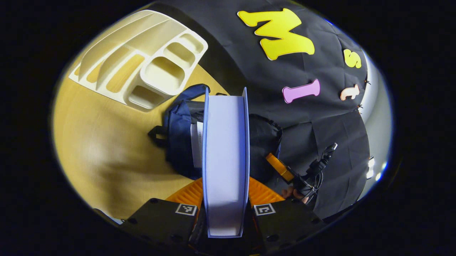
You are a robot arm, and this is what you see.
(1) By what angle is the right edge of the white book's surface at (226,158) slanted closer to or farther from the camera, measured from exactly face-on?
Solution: 3° farther
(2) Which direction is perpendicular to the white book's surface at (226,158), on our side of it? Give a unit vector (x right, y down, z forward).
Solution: (0.06, -0.22, -0.97)
